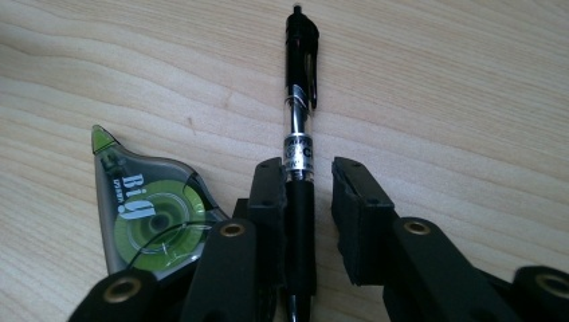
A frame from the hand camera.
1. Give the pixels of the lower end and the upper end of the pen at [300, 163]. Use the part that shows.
[301, 321] and [298, 5]
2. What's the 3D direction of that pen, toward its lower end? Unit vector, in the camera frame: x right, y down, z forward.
[-0.01, 0.92, -0.38]
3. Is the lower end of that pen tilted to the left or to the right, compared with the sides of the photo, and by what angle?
0 deg
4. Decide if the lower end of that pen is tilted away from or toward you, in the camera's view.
Toward me
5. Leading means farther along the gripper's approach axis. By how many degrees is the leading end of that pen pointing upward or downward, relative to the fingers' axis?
Upward by 50 deg
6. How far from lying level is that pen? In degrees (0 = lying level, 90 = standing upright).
0 deg
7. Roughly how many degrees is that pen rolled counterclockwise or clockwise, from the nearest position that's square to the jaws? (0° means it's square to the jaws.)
Clockwise by 1 deg
